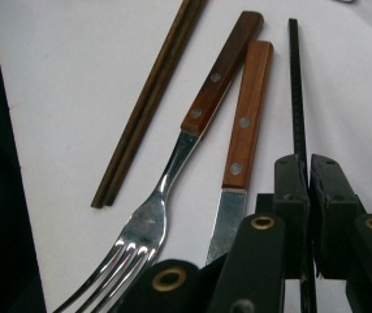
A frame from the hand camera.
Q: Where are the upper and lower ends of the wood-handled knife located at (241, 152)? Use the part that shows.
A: (262, 41) and (219, 264)
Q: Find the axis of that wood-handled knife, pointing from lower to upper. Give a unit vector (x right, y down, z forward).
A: x=0.24, y=-0.92, z=0.30
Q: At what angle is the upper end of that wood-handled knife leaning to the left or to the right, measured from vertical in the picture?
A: To the right by 11 deg
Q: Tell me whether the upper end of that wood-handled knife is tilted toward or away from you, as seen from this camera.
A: Away from me
